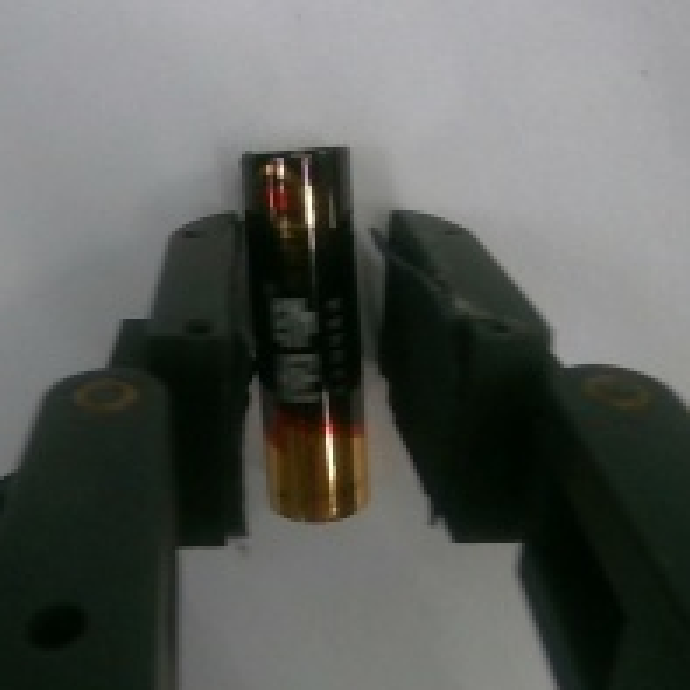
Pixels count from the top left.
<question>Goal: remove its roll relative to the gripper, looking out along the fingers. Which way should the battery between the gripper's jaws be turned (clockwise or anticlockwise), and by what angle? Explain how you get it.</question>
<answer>Ends: upper (298, 149); lower (318, 520)
Axis, lower to upper (right, down, forward): (-0.04, -0.96, -0.27)
Fingers: (-0.11, -0.37, 0.92)
Result: turn it clockwise by 4°</answer>
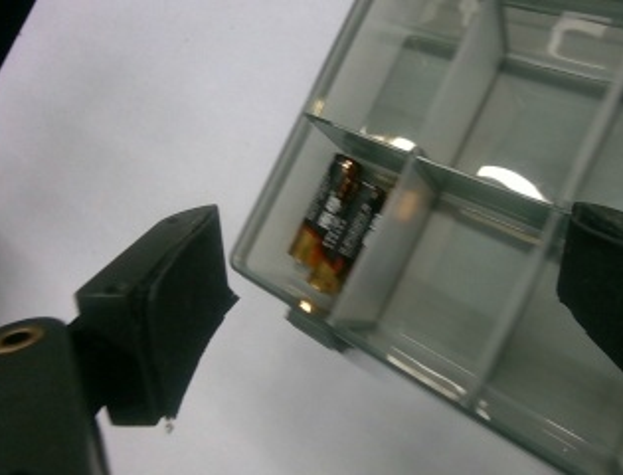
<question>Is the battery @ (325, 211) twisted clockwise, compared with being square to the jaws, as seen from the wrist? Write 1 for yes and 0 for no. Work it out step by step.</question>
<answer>Ends: upper (353, 160); lower (297, 262)
Axis, lower to upper (right, down, forward): (0.48, -0.87, -0.12)
Fingers: (0.10, -0.31, 0.95)
Result: 1</answer>
